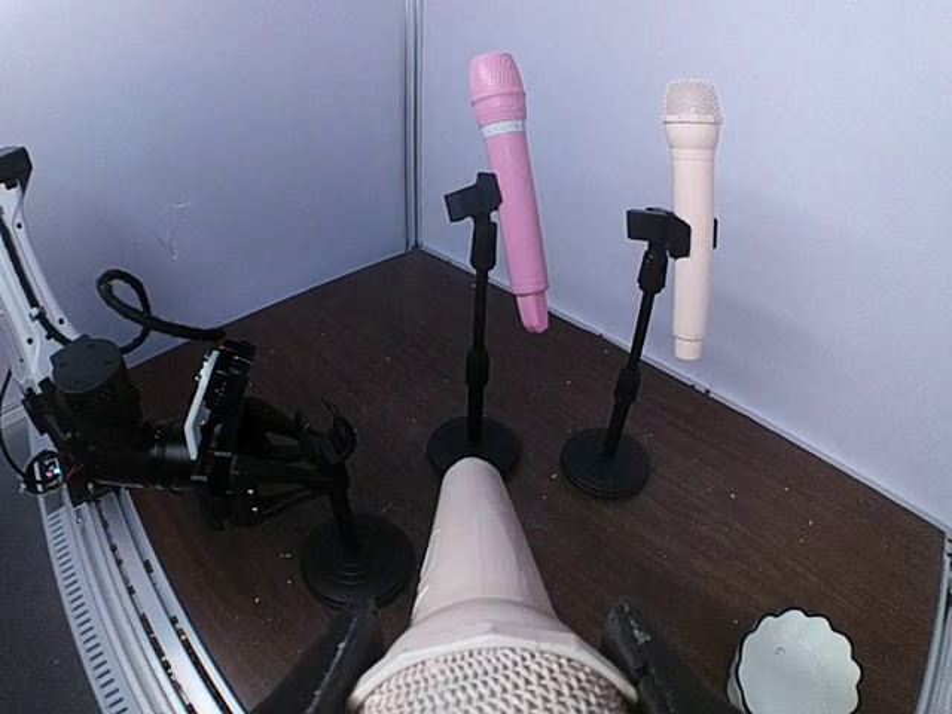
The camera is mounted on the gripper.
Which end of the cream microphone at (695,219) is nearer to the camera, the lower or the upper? the upper end
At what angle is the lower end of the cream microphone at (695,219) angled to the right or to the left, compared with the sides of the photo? 1° to the right
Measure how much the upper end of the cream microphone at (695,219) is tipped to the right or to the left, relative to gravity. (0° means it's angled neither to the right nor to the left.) 14° to the left
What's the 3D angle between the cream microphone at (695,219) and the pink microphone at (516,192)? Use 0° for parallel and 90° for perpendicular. 8°
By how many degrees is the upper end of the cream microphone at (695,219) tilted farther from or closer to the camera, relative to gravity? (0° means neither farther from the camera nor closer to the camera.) 6° farther from the camera
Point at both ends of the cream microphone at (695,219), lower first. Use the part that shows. (691,360) and (688,79)
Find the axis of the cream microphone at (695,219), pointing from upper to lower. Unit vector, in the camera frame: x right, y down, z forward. (0.12, 0.90, 0.42)
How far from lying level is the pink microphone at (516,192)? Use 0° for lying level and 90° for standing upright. 67°
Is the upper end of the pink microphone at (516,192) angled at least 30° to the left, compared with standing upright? nope
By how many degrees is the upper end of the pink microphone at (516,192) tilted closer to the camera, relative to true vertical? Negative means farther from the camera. -18
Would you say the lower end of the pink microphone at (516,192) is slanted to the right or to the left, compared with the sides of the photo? to the right
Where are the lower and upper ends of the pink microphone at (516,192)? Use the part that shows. (539,332) and (489,53)
